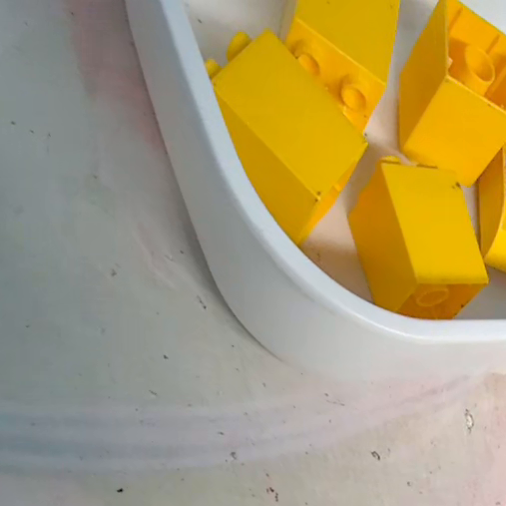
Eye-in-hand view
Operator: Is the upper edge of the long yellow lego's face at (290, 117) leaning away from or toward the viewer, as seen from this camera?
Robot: Away.
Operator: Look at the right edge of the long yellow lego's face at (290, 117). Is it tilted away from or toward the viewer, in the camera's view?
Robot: Away.
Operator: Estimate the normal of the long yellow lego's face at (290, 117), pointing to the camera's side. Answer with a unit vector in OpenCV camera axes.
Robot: (0.31, -0.47, -0.83)
